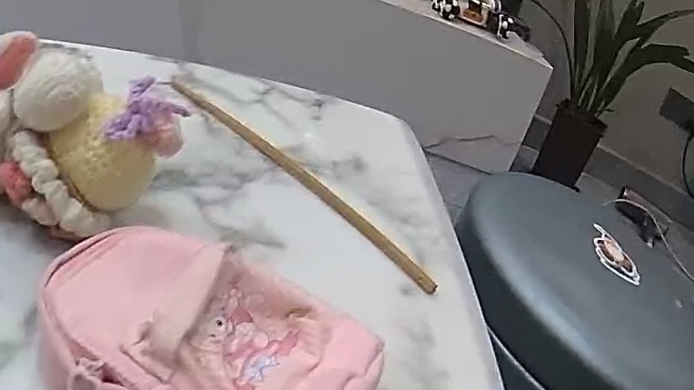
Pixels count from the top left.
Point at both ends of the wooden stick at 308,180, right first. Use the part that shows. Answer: 436,290 and 171,80
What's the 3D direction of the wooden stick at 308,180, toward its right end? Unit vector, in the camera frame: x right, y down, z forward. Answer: x=0.70, y=0.55, z=-0.45
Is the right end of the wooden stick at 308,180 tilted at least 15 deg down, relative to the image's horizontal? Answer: yes
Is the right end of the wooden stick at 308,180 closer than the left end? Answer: yes
